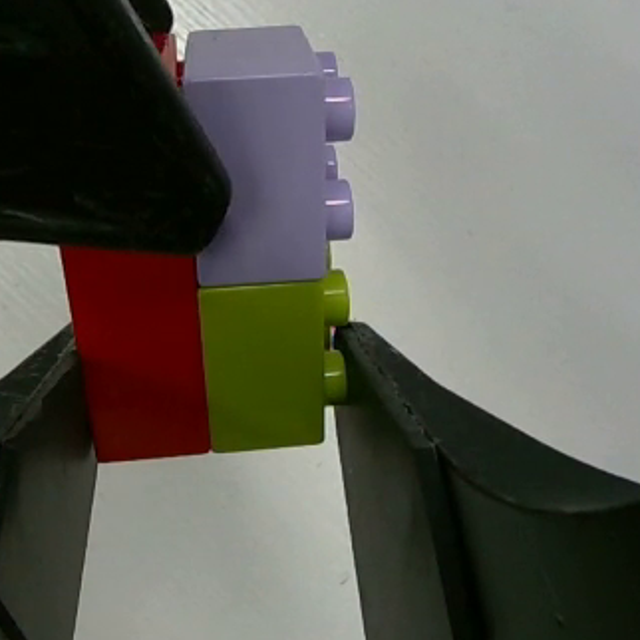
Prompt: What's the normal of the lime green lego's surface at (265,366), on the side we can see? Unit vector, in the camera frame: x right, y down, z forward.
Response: [0.17, 0.54, -0.83]

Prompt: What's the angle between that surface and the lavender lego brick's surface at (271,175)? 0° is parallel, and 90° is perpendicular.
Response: 2 deg

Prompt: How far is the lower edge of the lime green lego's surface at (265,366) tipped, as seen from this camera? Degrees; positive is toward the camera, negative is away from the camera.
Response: -36

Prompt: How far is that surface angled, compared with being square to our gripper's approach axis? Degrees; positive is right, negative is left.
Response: 5

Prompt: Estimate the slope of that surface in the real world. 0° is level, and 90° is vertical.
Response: 36 deg

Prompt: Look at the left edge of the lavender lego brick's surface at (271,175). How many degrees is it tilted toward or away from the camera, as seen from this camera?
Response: 6 deg toward

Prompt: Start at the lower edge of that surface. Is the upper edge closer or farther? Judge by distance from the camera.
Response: closer

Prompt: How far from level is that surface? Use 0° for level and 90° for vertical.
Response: 34 deg

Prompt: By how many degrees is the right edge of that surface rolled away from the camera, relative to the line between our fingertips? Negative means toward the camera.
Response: 3

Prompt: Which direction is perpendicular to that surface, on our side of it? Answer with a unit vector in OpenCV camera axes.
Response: [0.15, 0.52, -0.84]

